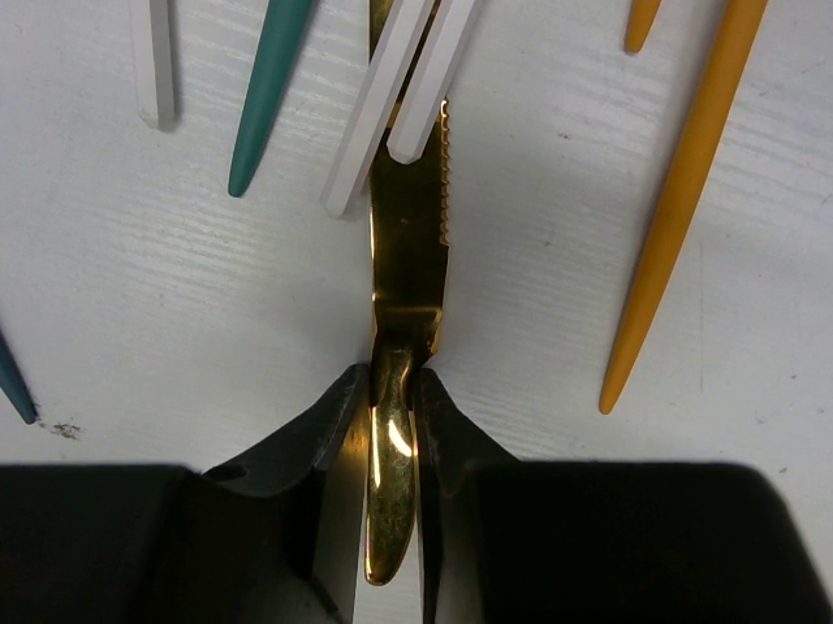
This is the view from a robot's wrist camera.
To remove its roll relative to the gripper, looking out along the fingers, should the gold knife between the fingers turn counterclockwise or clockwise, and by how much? Turn it 4 deg CCW.
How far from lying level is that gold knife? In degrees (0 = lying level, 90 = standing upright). 4 deg.
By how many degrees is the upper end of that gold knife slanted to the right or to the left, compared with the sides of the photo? 4 deg right.
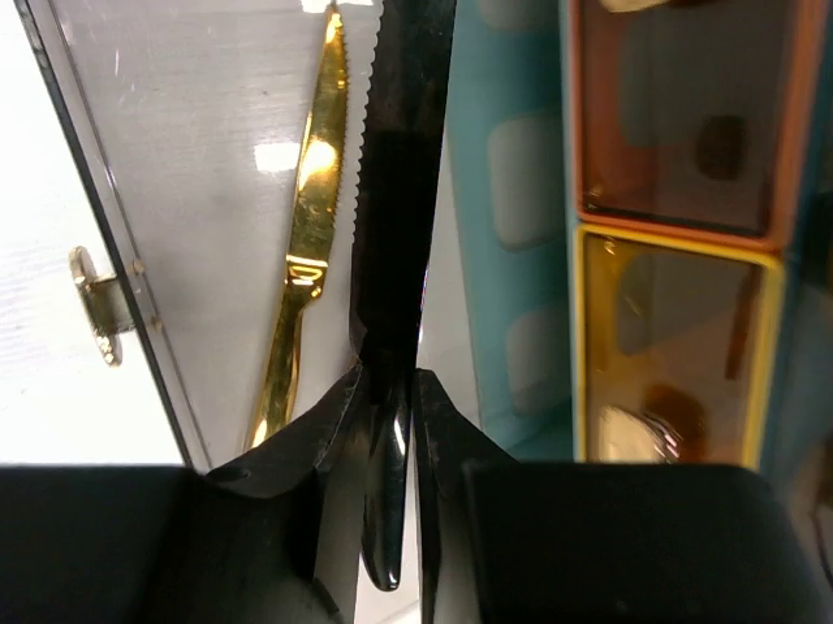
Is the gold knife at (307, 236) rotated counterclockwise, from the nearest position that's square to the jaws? No.
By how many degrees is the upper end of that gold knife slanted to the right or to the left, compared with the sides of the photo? 10 deg right.
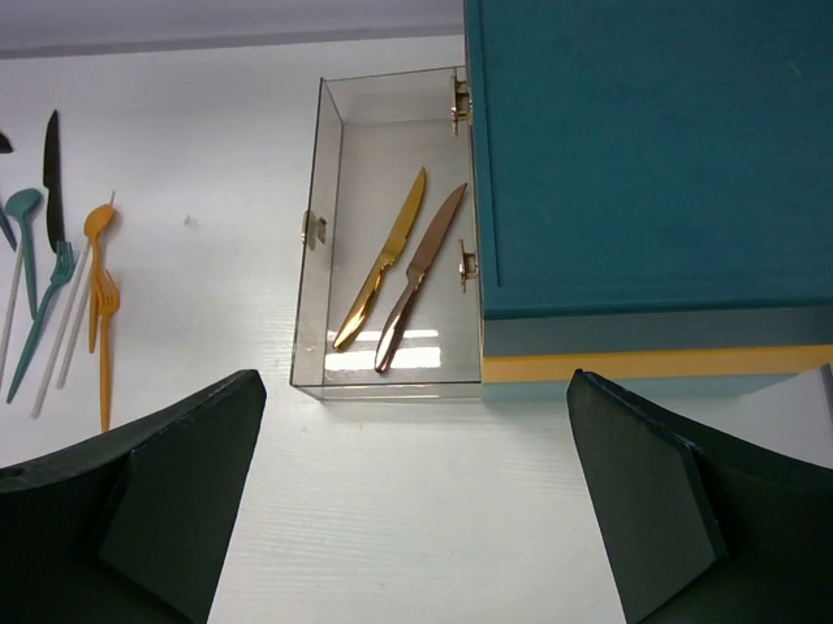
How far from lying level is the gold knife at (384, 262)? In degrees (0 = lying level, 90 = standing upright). 0 deg.
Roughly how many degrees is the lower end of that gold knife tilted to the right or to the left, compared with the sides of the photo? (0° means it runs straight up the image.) 27 deg left.
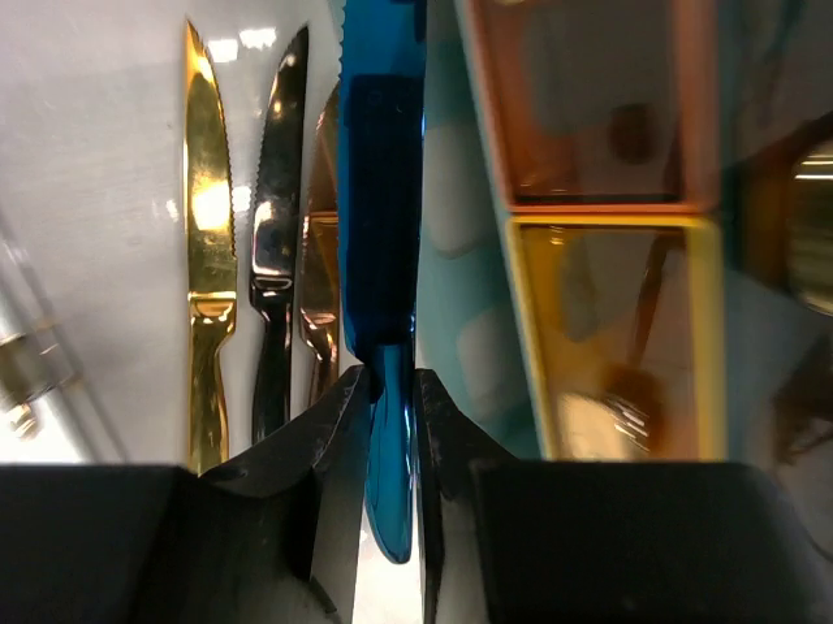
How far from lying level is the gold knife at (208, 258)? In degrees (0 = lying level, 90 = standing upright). 0 deg.
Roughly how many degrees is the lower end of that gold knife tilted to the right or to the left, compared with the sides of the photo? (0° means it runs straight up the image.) 1 deg right.
